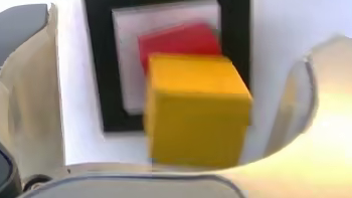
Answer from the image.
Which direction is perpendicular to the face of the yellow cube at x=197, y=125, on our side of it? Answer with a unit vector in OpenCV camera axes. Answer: (0.07, 0.49, -0.87)
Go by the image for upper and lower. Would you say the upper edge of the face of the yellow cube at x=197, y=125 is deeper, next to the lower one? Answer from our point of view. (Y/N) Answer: N
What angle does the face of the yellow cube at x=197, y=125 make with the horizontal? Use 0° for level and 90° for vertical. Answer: 2°.
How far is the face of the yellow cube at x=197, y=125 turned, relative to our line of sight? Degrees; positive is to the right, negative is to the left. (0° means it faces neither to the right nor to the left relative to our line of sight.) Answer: 8
